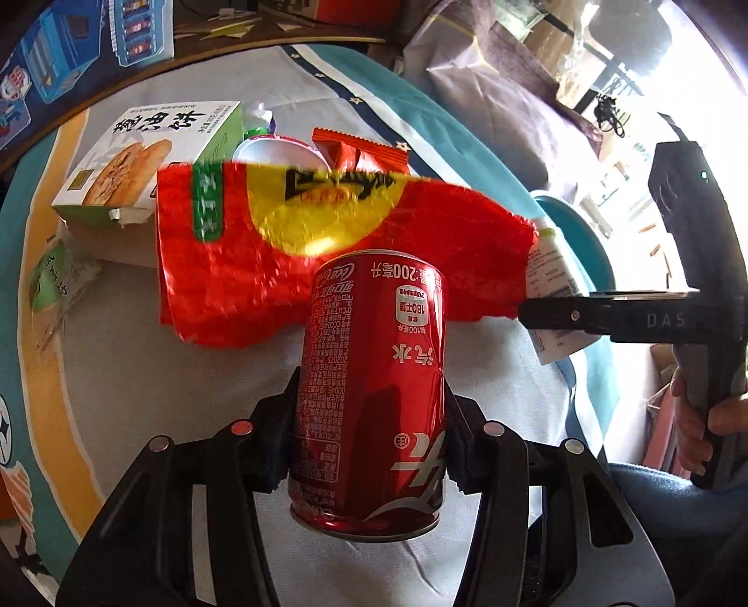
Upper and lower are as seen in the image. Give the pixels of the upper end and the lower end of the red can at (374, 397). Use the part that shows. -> (381, 250) and (364, 541)
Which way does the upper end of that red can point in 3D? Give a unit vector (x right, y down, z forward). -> (0.05, -0.93, 0.35)
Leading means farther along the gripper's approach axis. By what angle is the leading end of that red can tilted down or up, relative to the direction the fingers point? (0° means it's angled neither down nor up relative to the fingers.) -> Up by 54°.
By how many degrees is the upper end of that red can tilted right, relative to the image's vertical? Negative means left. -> 3
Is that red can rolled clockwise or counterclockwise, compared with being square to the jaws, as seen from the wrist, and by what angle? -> Clockwise by 4°.
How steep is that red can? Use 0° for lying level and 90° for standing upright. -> 4°.
